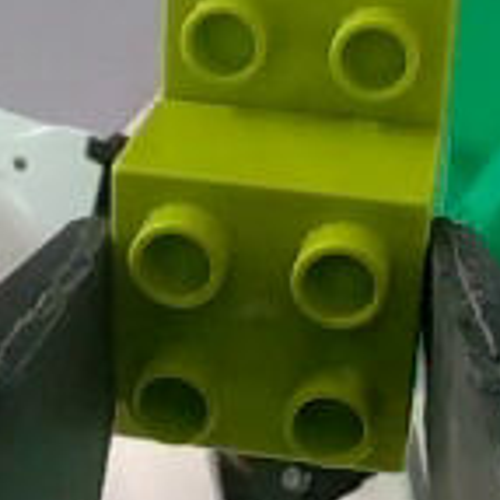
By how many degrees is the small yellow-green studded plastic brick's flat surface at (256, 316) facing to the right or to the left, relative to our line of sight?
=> 8 deg left
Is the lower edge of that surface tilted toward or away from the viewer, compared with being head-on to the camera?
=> away
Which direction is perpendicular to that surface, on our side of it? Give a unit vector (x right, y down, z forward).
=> [-0.13, 0.44, -0.89]
